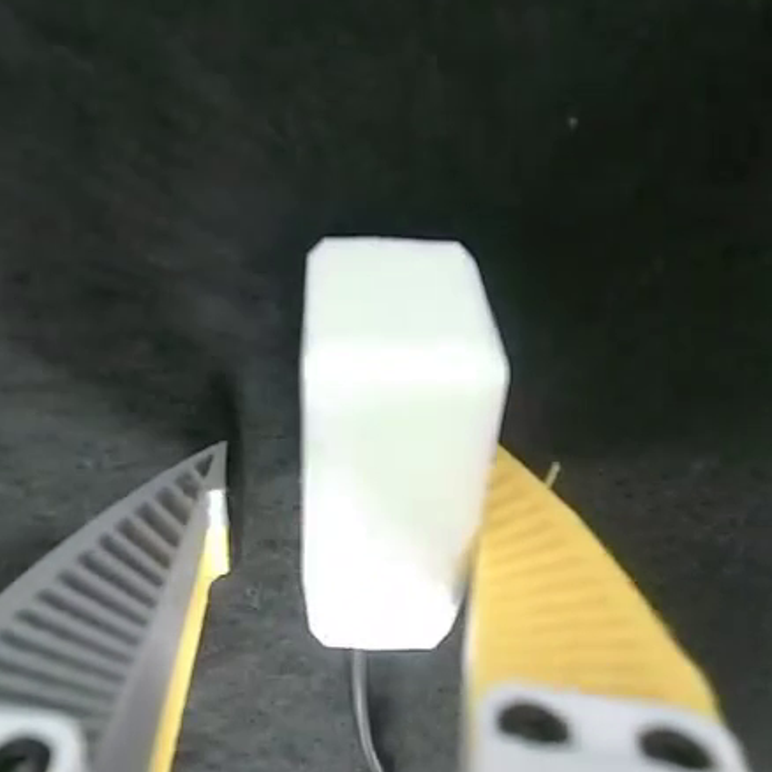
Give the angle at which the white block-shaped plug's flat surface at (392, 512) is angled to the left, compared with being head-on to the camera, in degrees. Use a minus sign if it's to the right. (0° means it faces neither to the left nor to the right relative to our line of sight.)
-8

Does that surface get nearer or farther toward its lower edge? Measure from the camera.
Farther.

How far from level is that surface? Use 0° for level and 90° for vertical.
5 degrees.

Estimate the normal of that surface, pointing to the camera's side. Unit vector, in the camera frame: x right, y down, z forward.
[0.10, 0.62, -0.78]

